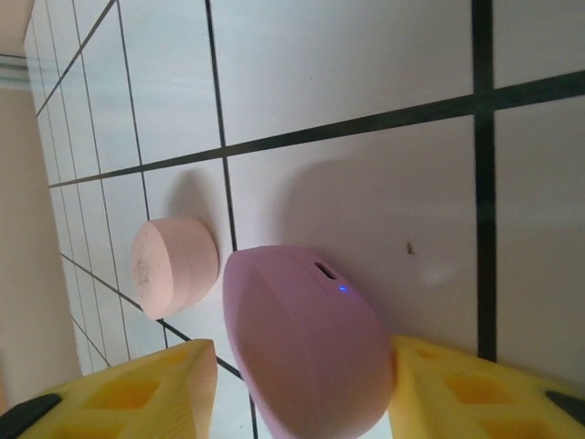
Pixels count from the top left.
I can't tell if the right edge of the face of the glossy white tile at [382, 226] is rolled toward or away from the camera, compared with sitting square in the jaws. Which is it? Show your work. Normal (right, down, forward): (-0.75, 0.15, -0.64)
Line between the fingertips: (1.00, -0.02, -0.01)
Result: toward
